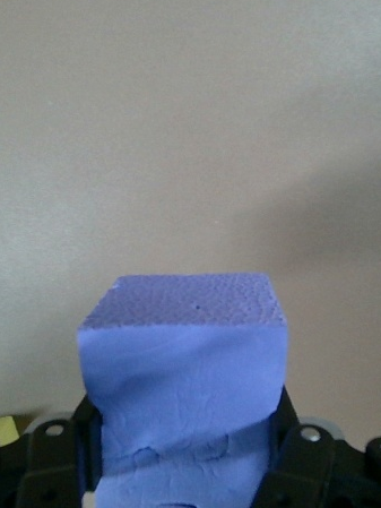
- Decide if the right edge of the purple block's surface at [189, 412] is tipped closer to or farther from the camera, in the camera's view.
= closer to the camera
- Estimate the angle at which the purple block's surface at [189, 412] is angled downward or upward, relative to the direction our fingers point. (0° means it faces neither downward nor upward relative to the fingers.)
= 8° downward
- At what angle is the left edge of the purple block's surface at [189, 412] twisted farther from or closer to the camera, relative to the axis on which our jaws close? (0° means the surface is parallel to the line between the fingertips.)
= 3° farther from the camera
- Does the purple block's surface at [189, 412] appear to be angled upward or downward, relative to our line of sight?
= downward
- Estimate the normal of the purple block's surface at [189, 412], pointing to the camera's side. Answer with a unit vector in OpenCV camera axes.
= [-0.12, 0.26, -0.96]
